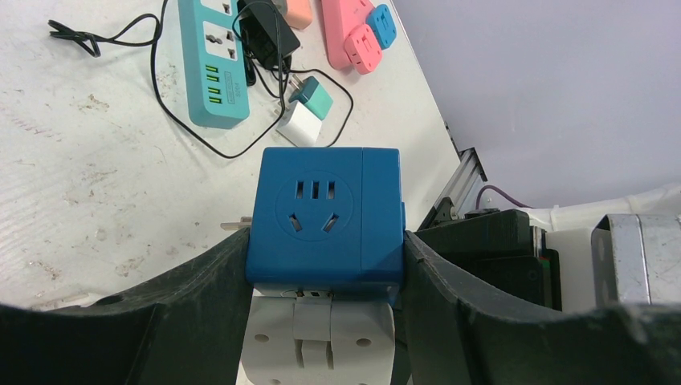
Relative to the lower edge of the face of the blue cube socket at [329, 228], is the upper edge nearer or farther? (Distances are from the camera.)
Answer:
farther
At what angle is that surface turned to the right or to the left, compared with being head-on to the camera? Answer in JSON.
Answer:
{"direction": "left", "degrees": 3}
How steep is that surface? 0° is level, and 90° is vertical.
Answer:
49 degrees
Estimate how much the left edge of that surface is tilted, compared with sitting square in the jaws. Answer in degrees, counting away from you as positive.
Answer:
1
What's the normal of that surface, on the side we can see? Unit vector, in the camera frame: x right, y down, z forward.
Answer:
[-0.02, -0.48, -0.88]
